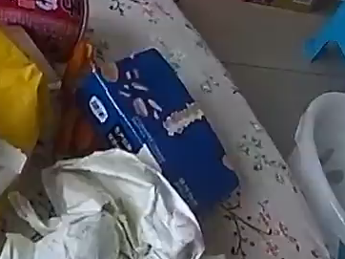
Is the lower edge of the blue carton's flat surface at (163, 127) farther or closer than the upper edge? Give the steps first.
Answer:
Normal (right, down, forward): [0.60, -0.50, -0.62]
Result: Closer
